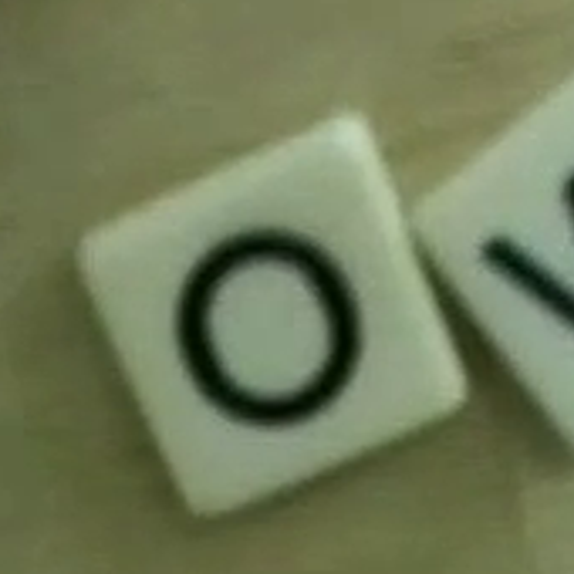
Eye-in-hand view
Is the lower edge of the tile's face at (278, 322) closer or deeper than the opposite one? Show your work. Normal (right, down, forward): (0.04, 0.20, -0.98)
Result: Deeper.
